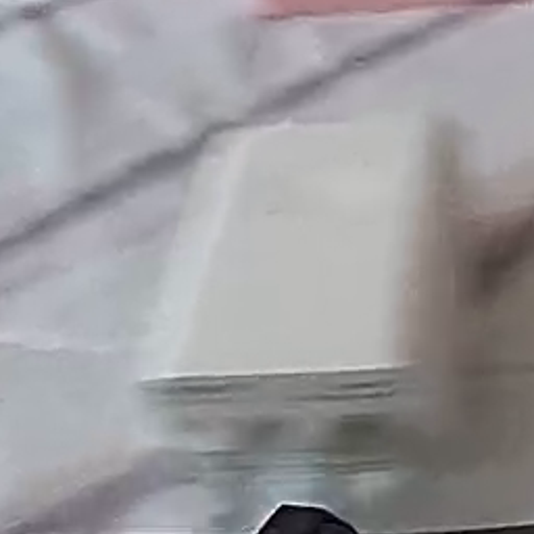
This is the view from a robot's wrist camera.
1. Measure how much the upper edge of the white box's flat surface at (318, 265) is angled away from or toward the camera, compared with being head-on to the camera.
46 degrees away
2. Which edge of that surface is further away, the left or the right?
left
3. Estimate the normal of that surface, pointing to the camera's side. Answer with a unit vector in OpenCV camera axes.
[-0.29, -0.69, -0.66]
